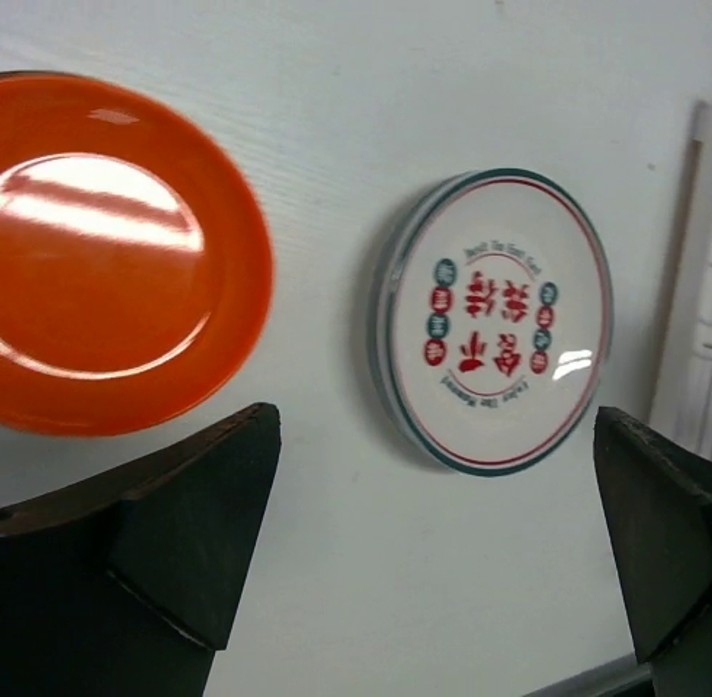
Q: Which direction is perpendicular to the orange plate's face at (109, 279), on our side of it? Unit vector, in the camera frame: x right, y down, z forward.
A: (0.44, 0.08, -0.90)
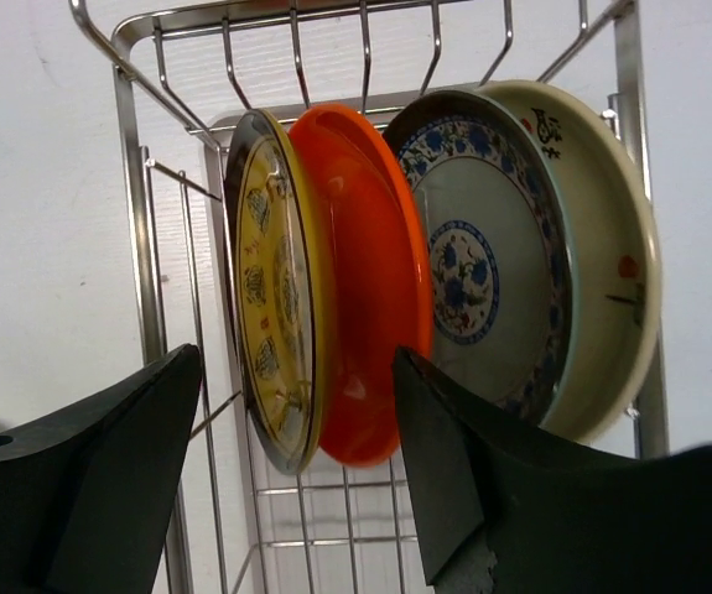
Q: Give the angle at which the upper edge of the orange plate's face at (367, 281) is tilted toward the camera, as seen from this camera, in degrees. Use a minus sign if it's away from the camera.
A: 7
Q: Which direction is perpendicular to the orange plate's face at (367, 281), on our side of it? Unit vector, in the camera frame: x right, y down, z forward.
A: (-0.75, 0.11, -0.65)
